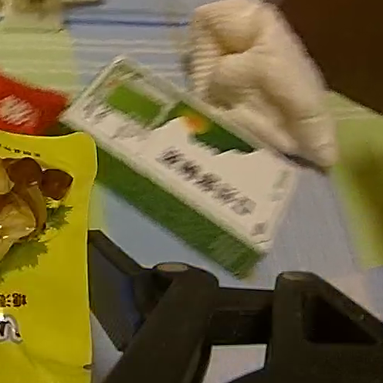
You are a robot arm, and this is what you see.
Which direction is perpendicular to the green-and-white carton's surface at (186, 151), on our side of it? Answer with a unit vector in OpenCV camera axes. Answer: x=0.36, y=-0.48, z=-0.80
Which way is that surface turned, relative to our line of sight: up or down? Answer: up
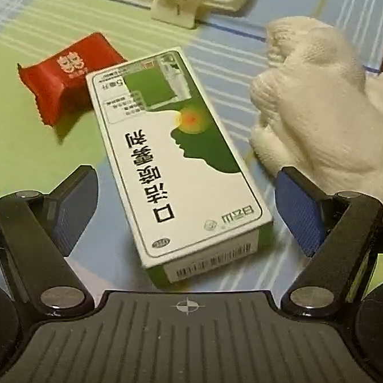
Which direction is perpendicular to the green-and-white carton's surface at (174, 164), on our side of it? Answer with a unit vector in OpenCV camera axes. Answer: x=-0.09, y=-0.47, z=-0.88
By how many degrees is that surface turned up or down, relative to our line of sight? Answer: up by 32 deg
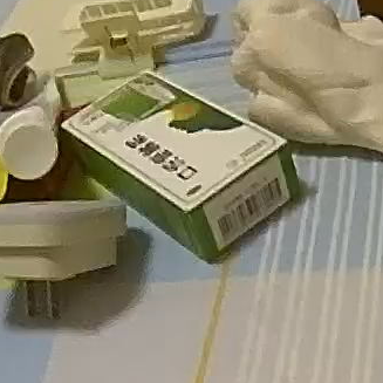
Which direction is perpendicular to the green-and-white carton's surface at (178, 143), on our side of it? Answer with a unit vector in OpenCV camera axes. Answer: x=-0.28, y=-0.75, z=-0.60
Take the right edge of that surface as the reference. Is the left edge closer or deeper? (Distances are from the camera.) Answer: deeper
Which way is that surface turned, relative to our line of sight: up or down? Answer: up
